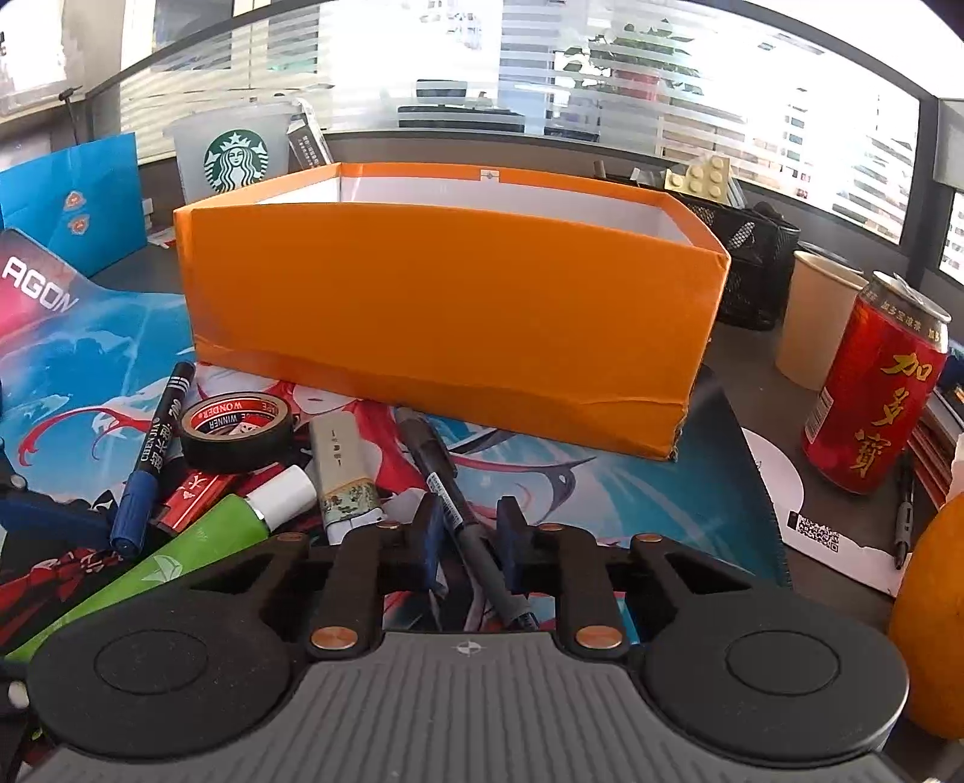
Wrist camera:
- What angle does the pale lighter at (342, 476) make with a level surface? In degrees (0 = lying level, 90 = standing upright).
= 1 degree.
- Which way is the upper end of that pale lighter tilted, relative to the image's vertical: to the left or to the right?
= To the left.
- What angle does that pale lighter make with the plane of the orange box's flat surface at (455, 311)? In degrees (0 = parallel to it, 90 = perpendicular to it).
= 55 degrees.
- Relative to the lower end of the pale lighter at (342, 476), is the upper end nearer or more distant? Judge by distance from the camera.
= More distant.
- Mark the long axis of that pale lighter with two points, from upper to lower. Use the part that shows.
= (332, 411) and (355, 541)
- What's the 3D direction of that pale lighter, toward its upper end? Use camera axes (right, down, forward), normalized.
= x=-0.35, y=-0.52, z=0.78
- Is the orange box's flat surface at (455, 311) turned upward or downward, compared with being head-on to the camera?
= Downward.
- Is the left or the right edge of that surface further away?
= The left edge.
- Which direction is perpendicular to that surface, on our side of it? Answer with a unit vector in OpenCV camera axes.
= x=-0.25, y=0.52, z=-0.82
